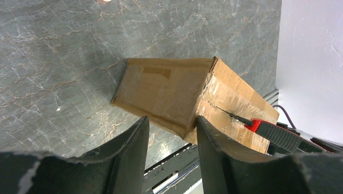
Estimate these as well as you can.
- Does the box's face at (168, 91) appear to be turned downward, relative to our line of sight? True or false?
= false
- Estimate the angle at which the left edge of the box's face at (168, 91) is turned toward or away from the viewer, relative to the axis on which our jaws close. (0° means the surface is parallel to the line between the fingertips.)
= away by 44 degrees
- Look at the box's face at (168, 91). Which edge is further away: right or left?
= left
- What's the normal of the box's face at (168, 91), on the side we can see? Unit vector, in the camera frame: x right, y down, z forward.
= (-0.71, -0.31, -0.64)
